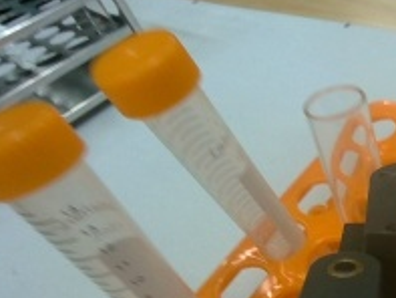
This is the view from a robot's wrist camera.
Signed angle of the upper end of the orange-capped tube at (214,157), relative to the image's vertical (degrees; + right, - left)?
-39
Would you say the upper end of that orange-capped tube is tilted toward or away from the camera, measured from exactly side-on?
toward
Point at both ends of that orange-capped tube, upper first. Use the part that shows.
(121,43) and (291,253)
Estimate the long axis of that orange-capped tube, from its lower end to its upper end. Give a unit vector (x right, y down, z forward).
x=-0.49, y=-0.65, z=-0.58
